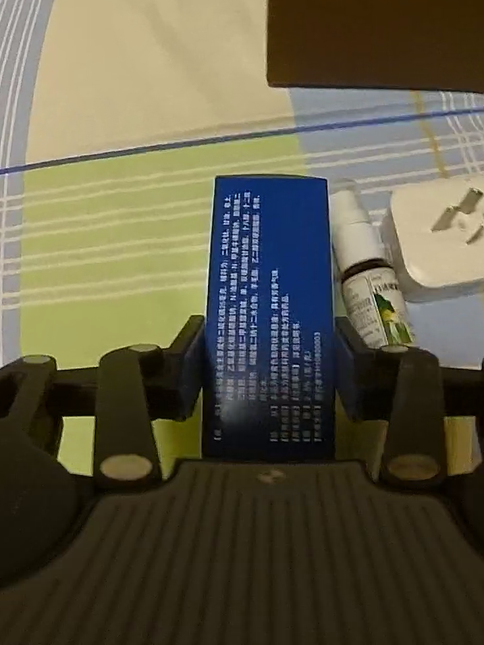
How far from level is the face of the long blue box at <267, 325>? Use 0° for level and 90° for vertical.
2°
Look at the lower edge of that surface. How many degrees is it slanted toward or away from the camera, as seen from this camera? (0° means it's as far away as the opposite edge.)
Toward by 12°
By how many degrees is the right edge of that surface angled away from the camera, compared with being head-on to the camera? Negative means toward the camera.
0
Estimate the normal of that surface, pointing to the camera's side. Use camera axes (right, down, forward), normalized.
(-0.05, -0.22, -0.98)
